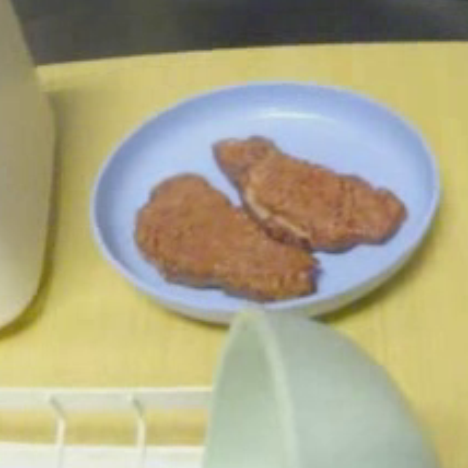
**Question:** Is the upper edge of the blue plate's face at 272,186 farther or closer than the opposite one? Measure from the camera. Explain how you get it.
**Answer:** Normal (right, down, forward): [-0.16, -0.71, -0.69]
Result: Farther

